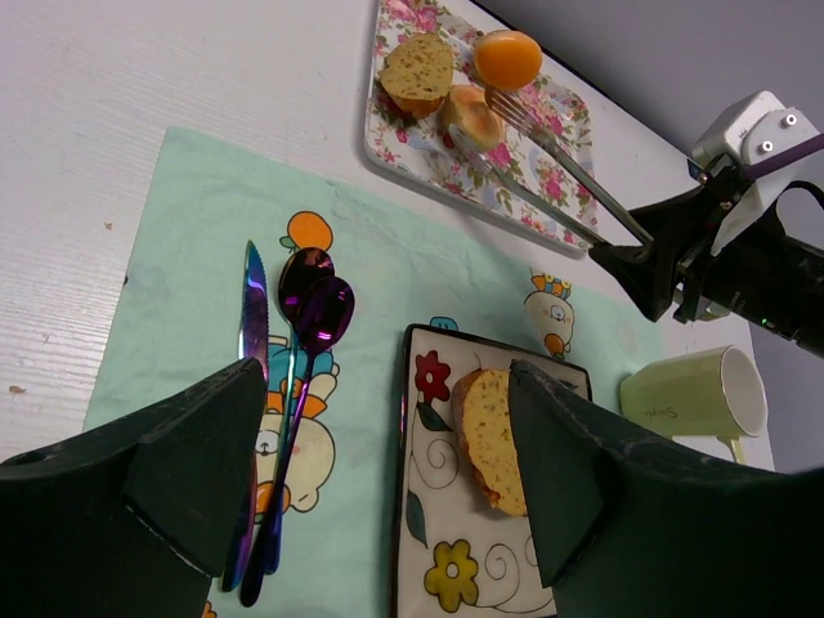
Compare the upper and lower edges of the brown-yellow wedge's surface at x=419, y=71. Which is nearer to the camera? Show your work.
Normal (right, down, forward): [0.04, -0.54, -0.84]
Result: Lower

